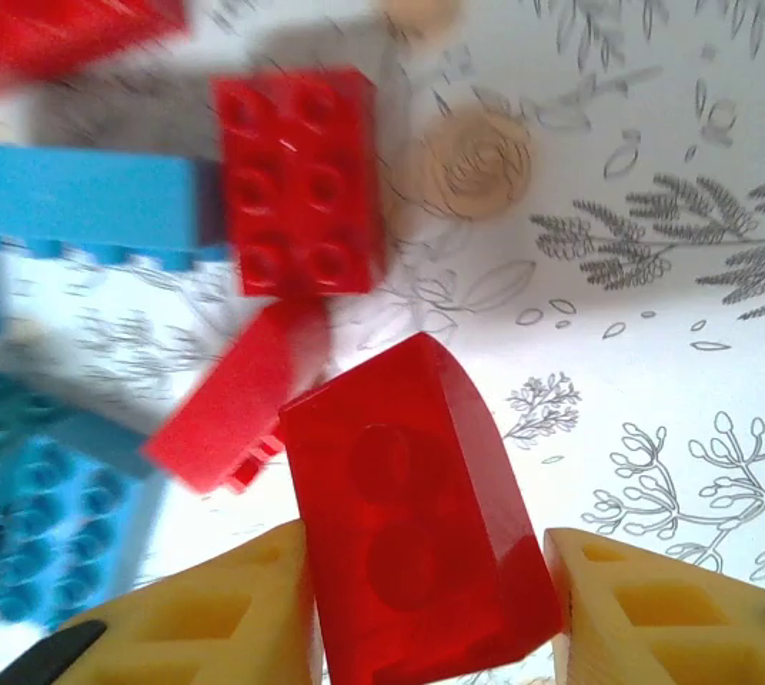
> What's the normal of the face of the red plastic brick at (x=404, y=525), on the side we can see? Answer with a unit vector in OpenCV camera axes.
x=-0.33, y=-0.24, z=-0.91
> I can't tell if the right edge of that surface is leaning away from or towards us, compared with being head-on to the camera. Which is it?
Towards
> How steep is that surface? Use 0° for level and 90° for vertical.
30°
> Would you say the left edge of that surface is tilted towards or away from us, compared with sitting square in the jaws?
Away
